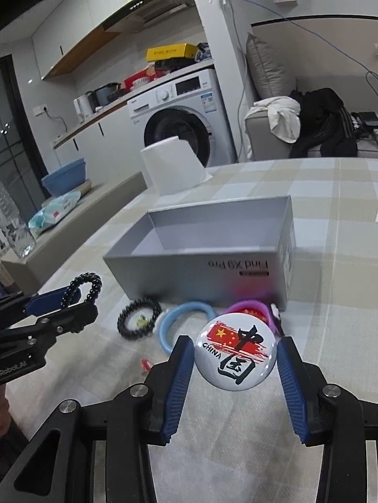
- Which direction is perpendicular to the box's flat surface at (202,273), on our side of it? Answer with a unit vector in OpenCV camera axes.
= (-0.41, 0.59, -0.70)
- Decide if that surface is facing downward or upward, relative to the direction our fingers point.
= Downward
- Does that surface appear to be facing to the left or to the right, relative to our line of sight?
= To the left
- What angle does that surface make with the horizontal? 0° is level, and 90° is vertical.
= 89°
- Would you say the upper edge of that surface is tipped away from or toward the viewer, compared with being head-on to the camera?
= Toward the viewer
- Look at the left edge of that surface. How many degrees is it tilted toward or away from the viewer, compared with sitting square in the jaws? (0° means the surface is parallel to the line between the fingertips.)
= 16° away from the viewer
